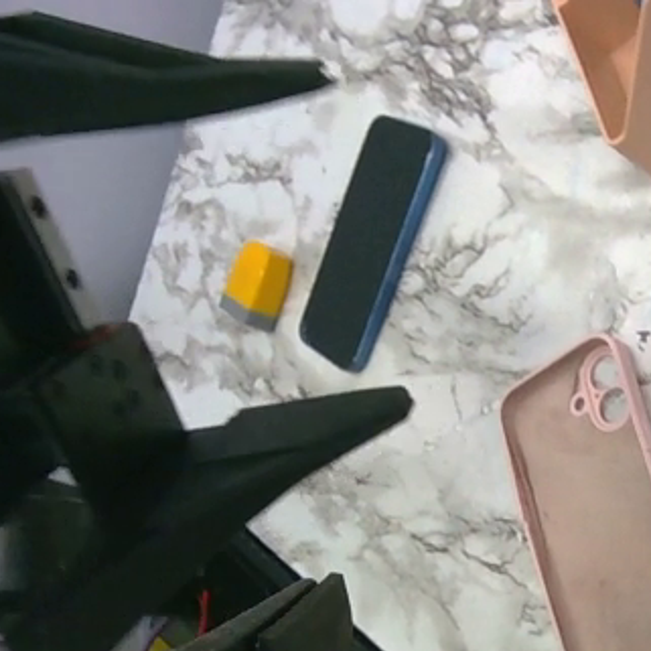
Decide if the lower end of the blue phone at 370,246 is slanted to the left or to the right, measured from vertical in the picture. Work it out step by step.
Ends: lower 328,363; upper 413,123
Result: to the left
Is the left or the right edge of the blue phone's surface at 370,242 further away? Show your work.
Normal (right, down, forward): x=-0.82, y=-0.21, z=-0.53
Result: the left edge
